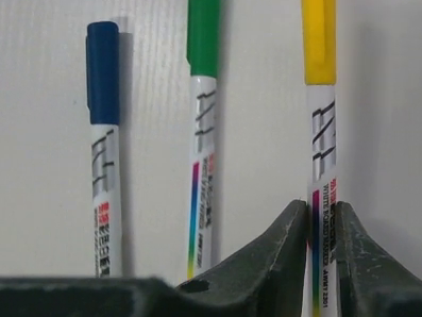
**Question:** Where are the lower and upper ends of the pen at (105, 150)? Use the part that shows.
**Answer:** (110, 277) and (100, 20)

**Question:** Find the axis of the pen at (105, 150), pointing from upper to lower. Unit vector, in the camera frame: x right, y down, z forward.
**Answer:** x=0.03, y=1.00, z=-0.01

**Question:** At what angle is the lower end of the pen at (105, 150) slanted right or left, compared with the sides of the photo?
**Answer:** 2° right

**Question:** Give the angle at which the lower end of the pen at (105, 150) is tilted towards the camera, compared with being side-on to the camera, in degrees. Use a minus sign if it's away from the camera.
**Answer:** 2

